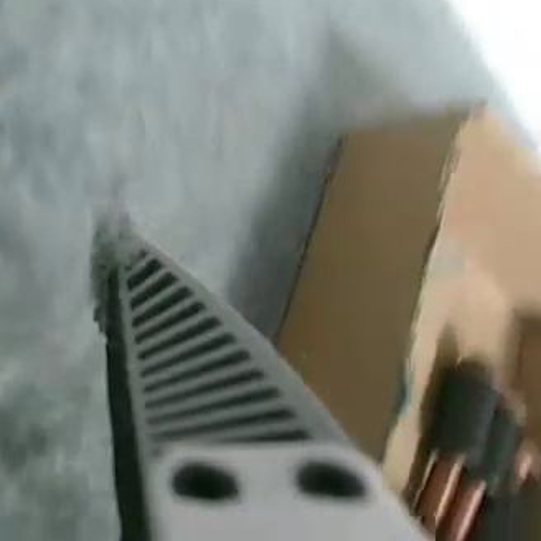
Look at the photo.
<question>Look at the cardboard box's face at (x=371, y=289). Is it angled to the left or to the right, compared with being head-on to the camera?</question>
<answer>left</answer>
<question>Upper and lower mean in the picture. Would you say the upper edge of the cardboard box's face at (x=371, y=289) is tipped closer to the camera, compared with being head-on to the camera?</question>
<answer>no</answer>
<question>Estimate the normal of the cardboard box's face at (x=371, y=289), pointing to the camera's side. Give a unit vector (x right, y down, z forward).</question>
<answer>(-0.54, -0.55, -0.63)</answer>
